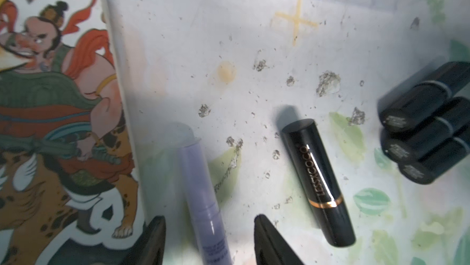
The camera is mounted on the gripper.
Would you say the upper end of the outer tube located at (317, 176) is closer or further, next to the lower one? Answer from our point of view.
closer
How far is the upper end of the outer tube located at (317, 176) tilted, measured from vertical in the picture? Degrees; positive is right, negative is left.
-20
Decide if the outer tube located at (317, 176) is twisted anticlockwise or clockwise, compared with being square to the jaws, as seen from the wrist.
anticlockwise
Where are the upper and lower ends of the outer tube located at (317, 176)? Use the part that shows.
(296, 121) and (342, 246)
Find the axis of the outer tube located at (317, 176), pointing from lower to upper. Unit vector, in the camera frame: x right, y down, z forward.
x=-0.38, y=-0.90, z=-0.21
